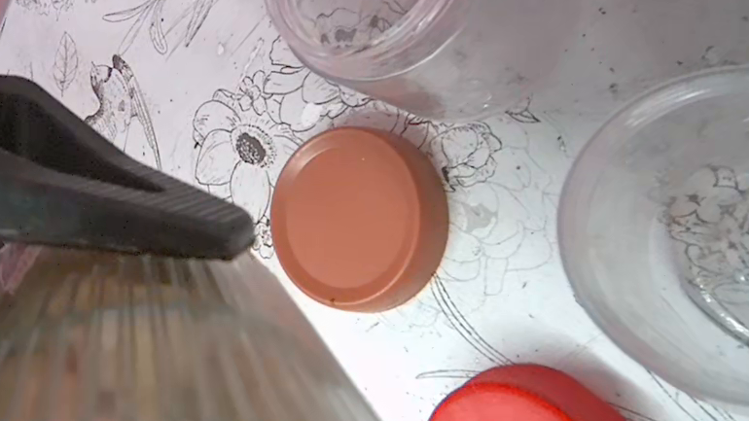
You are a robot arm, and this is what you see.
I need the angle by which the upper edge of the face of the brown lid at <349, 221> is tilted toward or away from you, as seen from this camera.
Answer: Away by 4°.
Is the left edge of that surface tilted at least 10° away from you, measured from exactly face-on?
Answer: Yes.
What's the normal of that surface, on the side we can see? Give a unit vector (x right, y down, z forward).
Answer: (-0.45, -0.07, -0.89)
